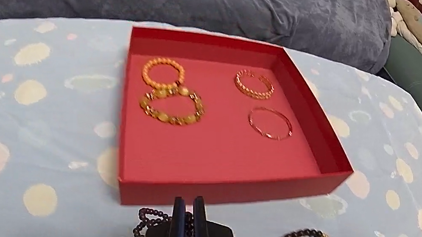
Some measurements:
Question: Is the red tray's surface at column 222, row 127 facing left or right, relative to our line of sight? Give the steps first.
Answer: Normal (right, down, forward): [0.26, -0.66, -0.70]
Result: Right

